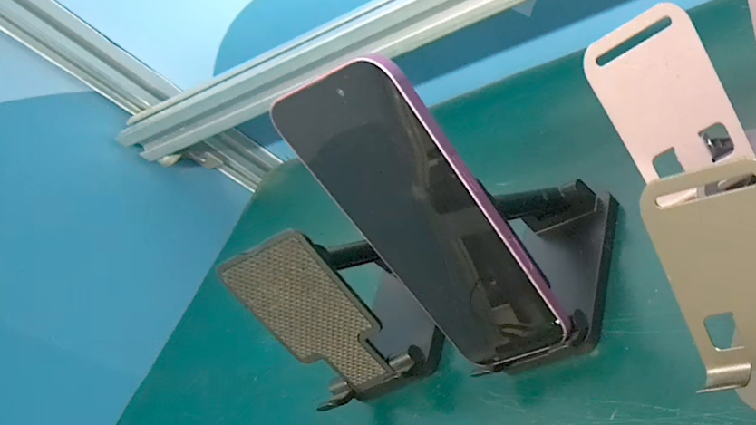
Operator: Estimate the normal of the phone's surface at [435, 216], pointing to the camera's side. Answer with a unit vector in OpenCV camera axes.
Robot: [-0.57, 0.47, -0.68]
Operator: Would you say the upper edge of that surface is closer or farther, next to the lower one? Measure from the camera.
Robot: closer
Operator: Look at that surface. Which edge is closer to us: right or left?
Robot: the right edge
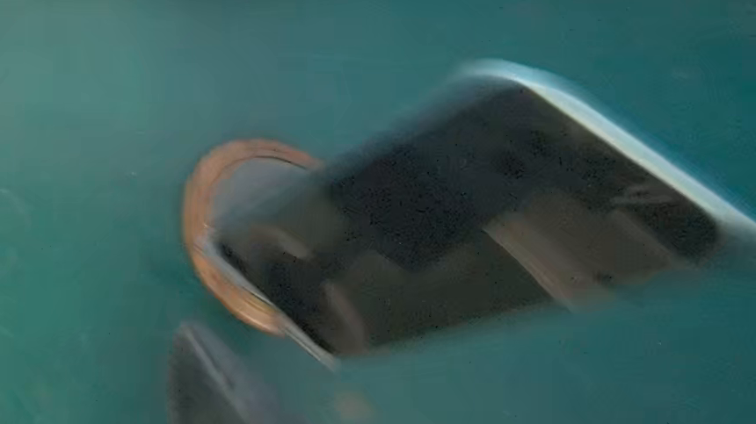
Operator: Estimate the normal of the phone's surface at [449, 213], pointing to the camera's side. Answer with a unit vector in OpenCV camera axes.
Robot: [-0.20, 0.67, -0.71]
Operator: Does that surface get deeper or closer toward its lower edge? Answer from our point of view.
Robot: deeper
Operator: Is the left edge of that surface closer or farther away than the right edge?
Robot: farther away
